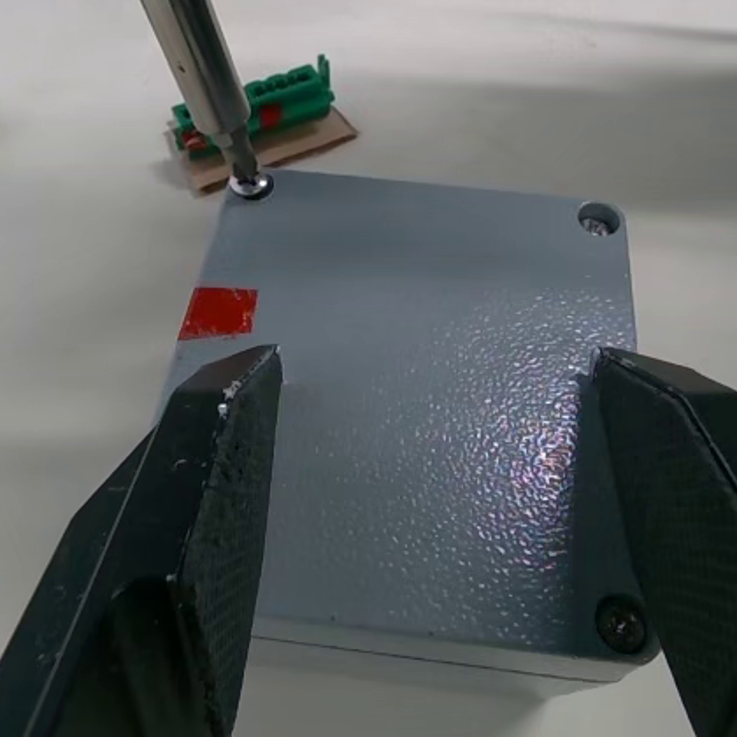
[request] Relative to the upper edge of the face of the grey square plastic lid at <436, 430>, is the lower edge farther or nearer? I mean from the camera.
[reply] Nearer.
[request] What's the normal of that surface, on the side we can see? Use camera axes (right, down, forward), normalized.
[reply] (-0.06, -0.51, -0.86)
